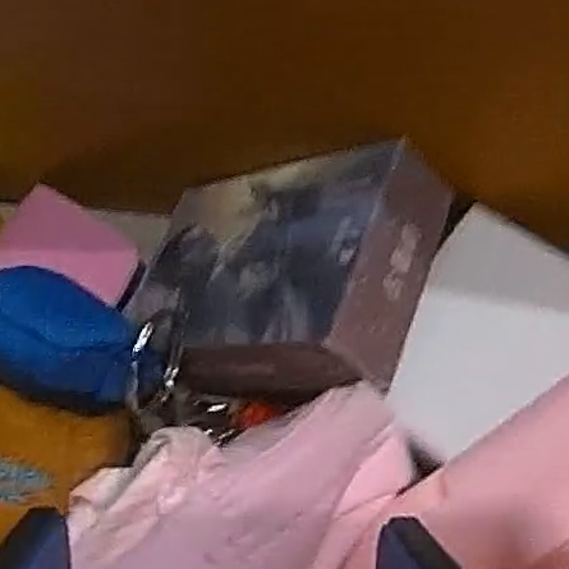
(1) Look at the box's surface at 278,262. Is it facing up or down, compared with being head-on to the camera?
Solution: up
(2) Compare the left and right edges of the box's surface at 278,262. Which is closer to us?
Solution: right
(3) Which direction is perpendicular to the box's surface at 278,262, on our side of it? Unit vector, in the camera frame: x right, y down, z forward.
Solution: [-0.64, -0.51, -0.57]
